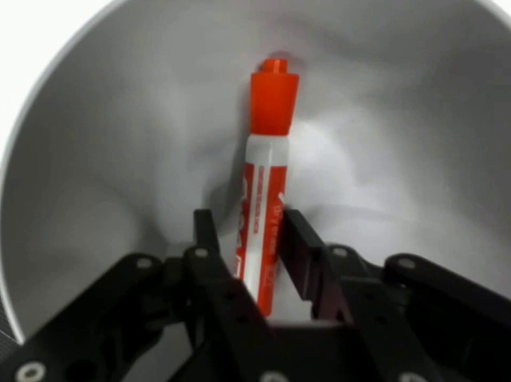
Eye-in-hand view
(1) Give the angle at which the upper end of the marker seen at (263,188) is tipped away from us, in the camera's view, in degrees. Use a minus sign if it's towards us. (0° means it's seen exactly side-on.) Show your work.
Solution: Ends: upper (275,59); lower (252,314)
Axis, lower to upper (right, down, forward): x=0.08, y=-0.98, z=-0.18
Result: -11
